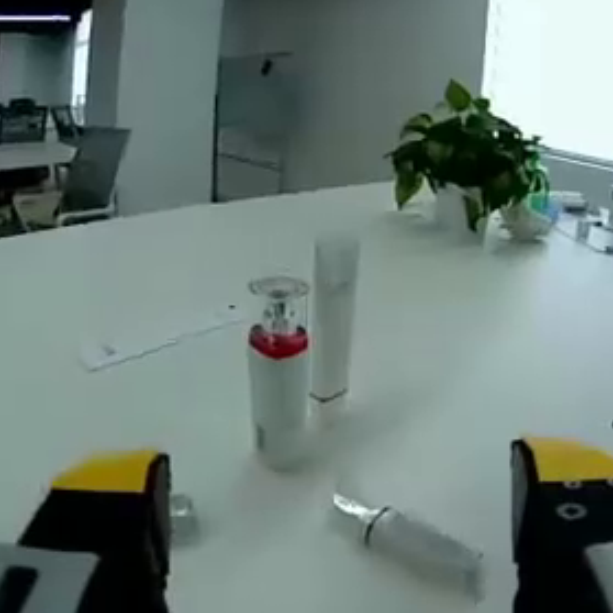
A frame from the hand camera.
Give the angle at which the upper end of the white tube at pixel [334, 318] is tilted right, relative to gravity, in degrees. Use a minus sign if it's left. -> -2
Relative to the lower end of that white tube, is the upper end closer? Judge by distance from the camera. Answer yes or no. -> Yes
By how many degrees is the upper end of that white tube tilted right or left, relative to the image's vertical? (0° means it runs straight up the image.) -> Right by 2°
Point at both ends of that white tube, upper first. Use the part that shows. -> [337, 233] and [331, 403]
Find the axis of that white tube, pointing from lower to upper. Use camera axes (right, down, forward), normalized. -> x=0.01, y=-0.90, z=-0.45
